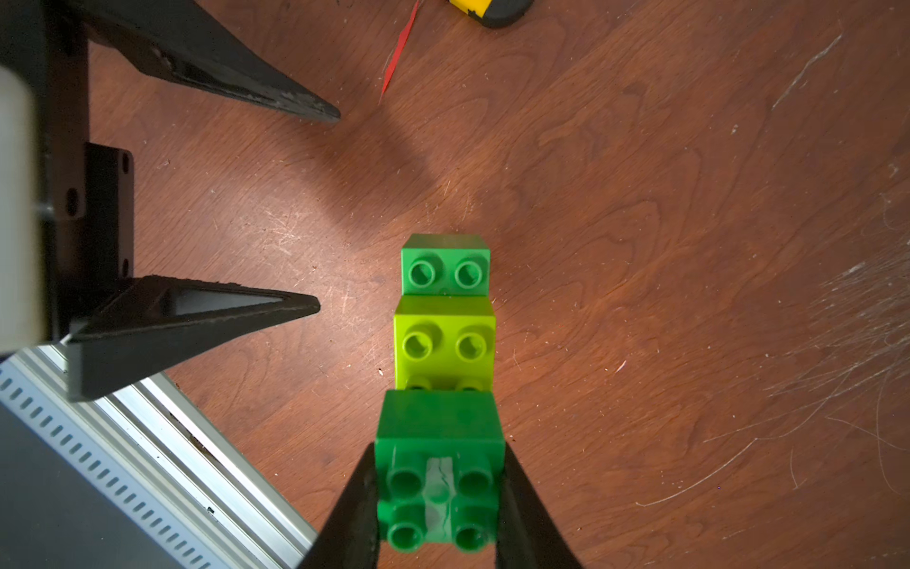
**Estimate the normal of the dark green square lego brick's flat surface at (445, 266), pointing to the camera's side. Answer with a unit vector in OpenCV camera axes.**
x=-0.04, y=0.16, z=-0.99

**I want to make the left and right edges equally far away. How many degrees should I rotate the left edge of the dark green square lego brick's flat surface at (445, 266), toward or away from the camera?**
Turn it toward the camera by 4°.

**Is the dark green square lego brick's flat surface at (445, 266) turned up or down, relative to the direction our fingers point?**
Up.

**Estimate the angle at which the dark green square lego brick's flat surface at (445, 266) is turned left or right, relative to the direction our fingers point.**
Left by 5°.

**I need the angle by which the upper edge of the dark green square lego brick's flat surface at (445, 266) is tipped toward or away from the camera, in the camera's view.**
Toward by 6°.

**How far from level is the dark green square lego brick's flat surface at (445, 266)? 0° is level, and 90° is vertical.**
8°.

